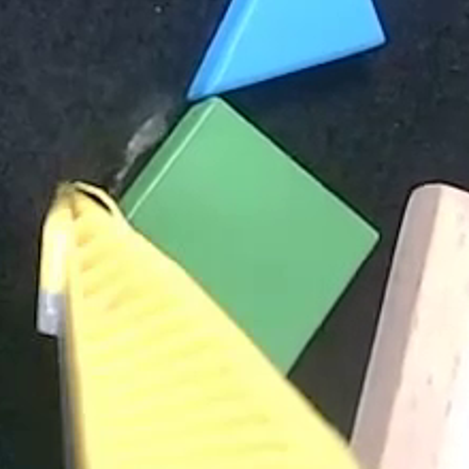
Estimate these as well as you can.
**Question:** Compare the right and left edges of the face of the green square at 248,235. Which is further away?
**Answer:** Right.

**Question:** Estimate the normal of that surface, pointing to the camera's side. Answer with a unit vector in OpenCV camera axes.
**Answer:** (0.41, -0.01, -0.91)

